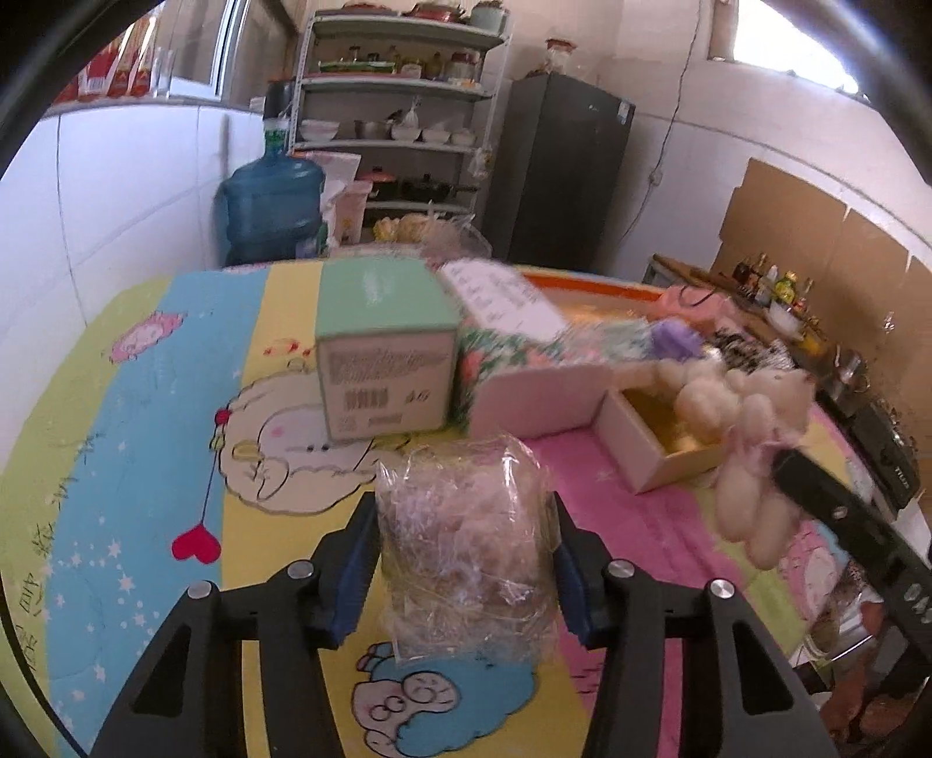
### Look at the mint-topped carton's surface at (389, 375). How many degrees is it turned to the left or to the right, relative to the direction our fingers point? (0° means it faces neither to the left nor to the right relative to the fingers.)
right by 19°

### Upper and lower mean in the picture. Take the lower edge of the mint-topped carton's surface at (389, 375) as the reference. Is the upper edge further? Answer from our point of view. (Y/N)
N

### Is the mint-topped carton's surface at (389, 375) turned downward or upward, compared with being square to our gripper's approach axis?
down

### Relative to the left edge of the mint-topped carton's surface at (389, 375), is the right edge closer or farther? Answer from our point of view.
farther

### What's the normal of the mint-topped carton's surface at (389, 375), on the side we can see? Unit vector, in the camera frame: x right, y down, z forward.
(0.30, 0.59, -0.75)

